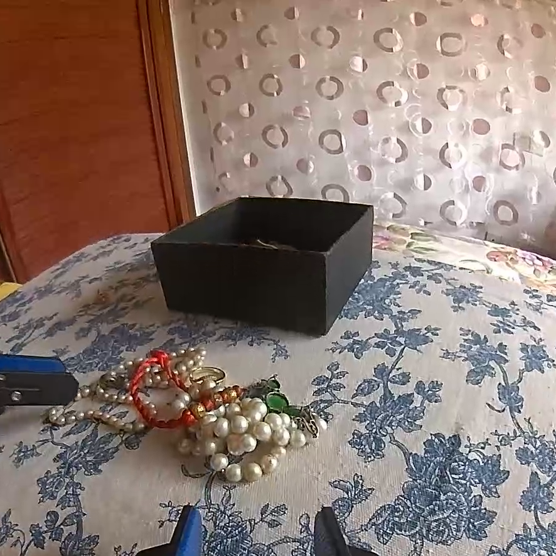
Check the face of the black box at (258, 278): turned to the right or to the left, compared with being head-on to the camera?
Left.
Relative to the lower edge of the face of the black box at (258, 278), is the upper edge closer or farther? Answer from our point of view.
Closer.
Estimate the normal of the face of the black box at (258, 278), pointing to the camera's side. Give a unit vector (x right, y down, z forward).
x=-0.41, y=0.40, z=-0.82
